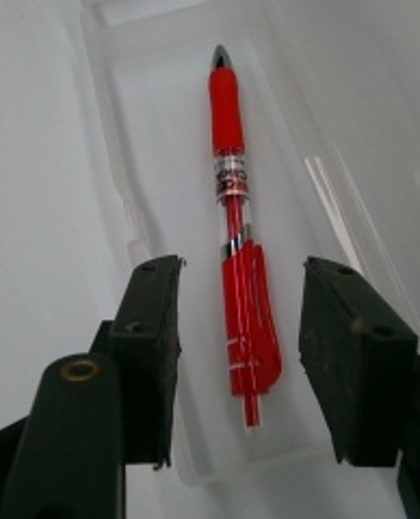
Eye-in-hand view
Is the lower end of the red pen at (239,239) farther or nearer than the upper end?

nearer

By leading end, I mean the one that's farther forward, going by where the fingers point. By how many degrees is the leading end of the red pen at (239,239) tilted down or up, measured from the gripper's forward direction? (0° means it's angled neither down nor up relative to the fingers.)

up by 51°

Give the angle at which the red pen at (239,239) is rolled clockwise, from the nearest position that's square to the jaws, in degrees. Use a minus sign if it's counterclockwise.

-5

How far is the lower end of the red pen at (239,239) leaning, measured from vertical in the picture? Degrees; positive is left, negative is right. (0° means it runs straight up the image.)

-6

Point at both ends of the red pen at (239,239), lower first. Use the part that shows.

(260,426) and (217,46)

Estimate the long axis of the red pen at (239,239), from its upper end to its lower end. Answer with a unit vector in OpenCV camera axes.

(0.08, 0.93, -0.35)

